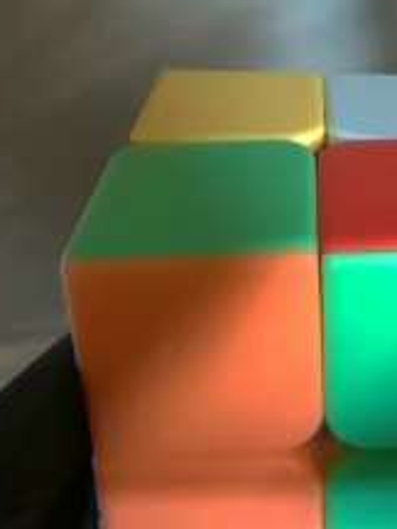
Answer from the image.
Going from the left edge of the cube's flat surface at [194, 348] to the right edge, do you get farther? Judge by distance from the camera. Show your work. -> Normal (right, down, forward): x=-0.11, y=0.53, z=-0.84
Result: no
